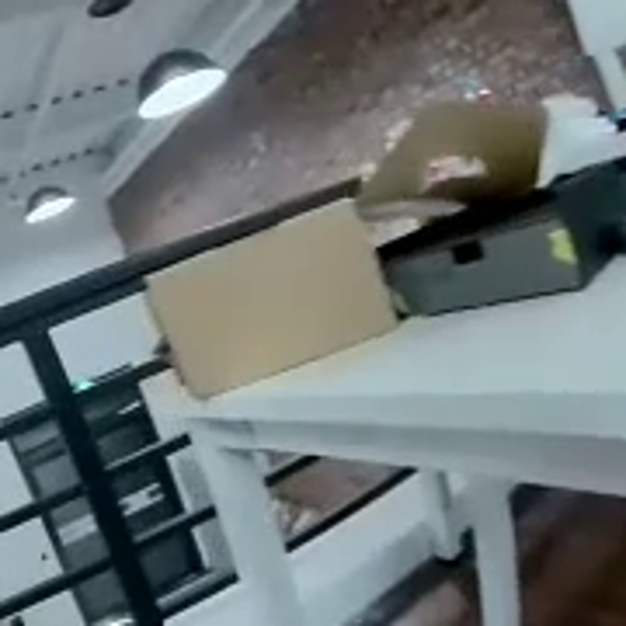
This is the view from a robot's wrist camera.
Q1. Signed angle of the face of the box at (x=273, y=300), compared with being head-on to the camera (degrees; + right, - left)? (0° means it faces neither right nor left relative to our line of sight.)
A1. 12

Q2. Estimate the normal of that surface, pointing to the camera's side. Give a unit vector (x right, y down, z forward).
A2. x=0.28, y=0.02, z=-0.96

